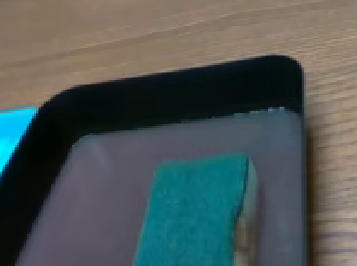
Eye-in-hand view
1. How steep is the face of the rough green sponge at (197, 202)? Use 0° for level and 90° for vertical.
0 degrees
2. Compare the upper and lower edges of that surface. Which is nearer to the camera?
The lower edge
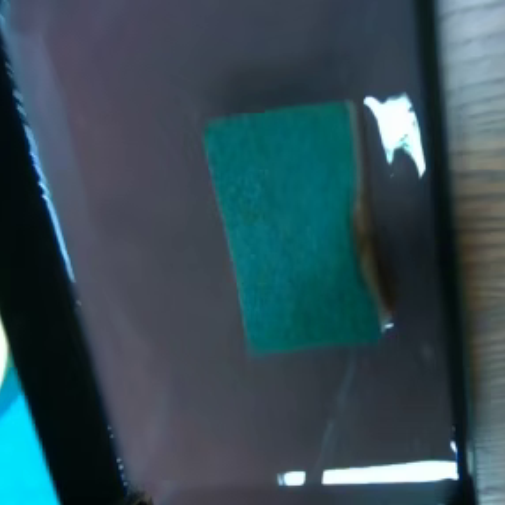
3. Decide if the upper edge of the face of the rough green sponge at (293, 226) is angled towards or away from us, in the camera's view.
Towards us
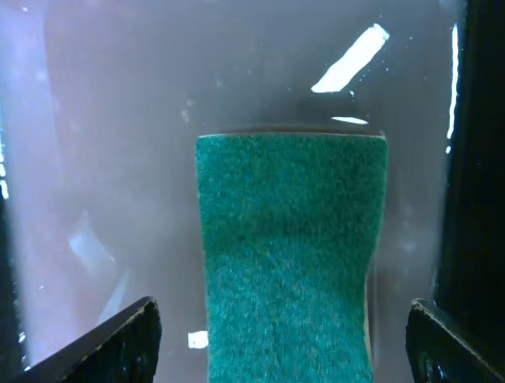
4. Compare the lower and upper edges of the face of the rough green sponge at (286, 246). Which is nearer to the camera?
The upper edge
